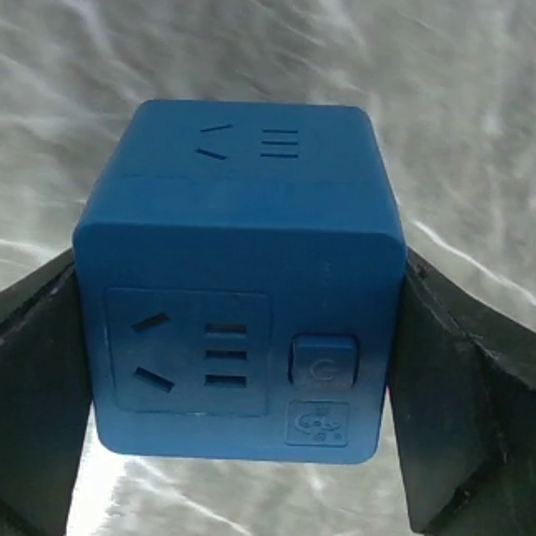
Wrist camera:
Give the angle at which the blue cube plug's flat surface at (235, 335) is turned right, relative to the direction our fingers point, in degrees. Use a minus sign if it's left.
-2
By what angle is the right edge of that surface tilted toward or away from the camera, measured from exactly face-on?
5 degrees toward.
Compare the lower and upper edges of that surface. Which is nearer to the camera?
Upper.
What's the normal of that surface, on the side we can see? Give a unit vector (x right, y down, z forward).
[-0.03, 0.51, -0.86]
